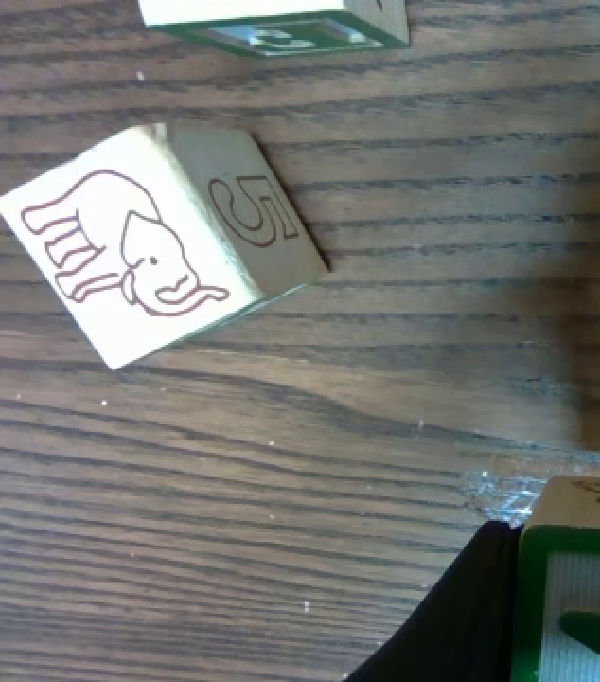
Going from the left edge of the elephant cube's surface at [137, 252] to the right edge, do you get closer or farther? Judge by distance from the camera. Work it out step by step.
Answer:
Normal (right, down, forward): (-0.46, 0.27, -0.85)
Result: Closer
